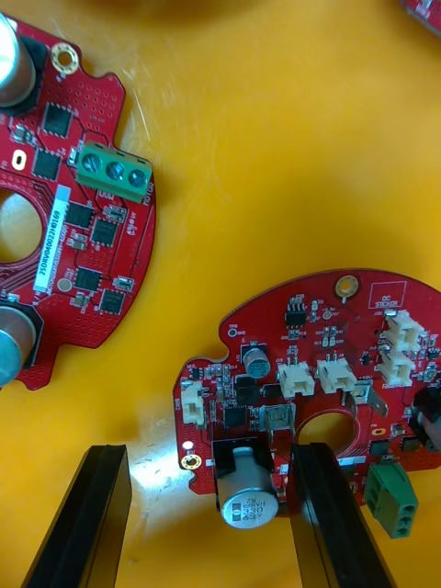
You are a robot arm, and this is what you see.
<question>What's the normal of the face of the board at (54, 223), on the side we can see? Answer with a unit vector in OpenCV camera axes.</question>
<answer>x=0.25, y=0.28, z=-0.93</answer>
